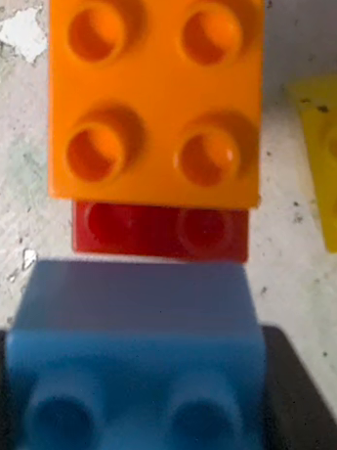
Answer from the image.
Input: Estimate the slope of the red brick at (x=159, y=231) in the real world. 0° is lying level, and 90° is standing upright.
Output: 8 degrees
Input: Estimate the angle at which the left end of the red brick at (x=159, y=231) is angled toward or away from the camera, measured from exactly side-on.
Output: 7 degrees toward
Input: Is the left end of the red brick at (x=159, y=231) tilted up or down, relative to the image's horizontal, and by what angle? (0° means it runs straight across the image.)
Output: 7 degrees up
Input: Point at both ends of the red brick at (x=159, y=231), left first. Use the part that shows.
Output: (x=71, y=221) and (x=249, y=241)
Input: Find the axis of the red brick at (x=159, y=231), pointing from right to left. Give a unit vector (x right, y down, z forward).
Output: [-0.99, -0.09, -0.13]
